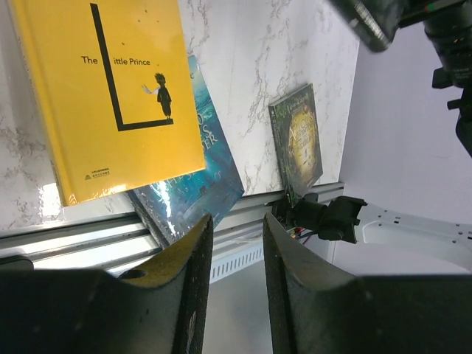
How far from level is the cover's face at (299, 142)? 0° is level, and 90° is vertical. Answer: 3 deg
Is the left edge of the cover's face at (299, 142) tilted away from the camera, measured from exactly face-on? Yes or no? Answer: No
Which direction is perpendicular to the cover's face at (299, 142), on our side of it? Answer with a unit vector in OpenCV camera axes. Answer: x=0.74, y=0.13, z=-0.66
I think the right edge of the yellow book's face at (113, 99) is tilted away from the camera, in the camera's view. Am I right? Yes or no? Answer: Yes
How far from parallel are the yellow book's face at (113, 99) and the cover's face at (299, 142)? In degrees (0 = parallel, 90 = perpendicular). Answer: 7 deg
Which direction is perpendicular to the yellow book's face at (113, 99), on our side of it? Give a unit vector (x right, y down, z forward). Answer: x=0.70, y=0.03, z=-0.71
